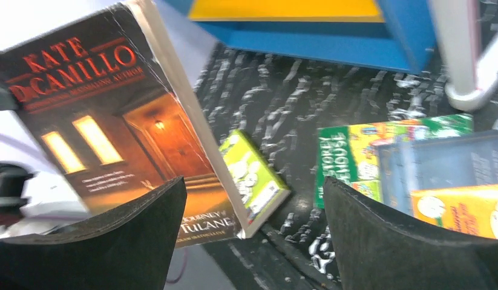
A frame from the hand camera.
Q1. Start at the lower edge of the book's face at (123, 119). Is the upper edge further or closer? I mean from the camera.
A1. Closer

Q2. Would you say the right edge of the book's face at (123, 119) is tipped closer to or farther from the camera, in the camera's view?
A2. Closer to the camera

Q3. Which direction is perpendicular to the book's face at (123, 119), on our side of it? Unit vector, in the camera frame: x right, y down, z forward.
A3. x=-0.10, y=0.53, z=-0.84

